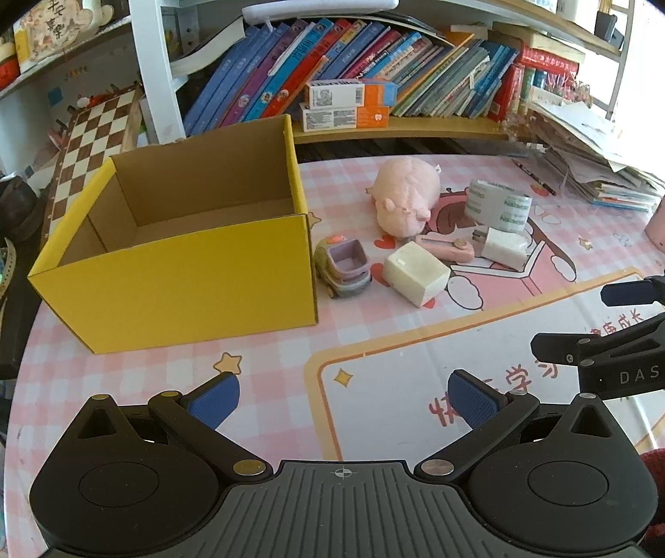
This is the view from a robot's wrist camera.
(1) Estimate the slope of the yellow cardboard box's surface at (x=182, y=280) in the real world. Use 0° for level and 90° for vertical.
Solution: 90°
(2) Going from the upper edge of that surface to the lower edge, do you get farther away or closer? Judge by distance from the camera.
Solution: farther away
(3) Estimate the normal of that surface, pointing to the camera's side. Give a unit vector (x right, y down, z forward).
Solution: x=0.17, y=0.72, z=-0.67
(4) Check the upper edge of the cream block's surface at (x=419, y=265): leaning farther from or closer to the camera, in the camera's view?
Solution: farther
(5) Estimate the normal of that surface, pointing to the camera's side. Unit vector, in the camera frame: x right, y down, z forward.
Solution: x=-0.02, y=-0.67, z=-0.75
